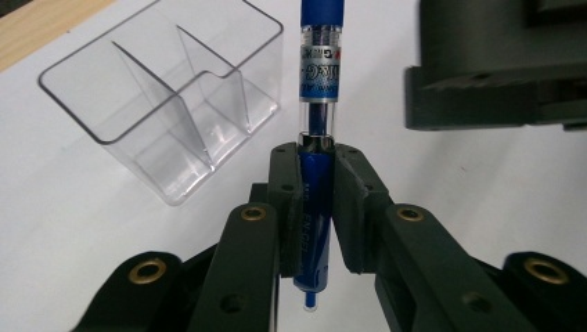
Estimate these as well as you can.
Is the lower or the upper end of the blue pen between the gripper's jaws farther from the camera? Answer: Lower
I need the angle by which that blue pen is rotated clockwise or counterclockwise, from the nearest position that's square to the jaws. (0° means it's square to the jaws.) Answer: 1 degree clockwise
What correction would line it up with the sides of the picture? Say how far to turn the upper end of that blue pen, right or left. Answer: Turn it 1 degree left
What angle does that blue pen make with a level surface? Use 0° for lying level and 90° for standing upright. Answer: 33 degrees
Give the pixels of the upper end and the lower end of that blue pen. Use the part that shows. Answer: (320, 0) and (313, 310)
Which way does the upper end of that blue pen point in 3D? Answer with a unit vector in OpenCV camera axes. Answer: [0.01, -0.99, -0.15]
